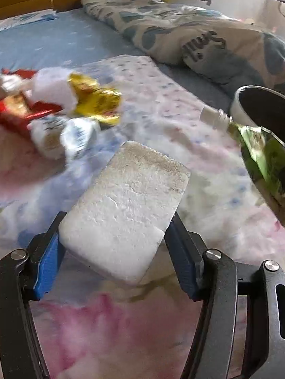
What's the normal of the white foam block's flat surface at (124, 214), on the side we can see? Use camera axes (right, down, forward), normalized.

(0.15, -0.52, -0.84)

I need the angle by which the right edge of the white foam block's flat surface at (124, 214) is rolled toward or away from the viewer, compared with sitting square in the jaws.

2° away from the viewer

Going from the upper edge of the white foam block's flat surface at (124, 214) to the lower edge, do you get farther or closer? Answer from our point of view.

closer

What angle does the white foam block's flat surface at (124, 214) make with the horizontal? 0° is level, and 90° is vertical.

5°

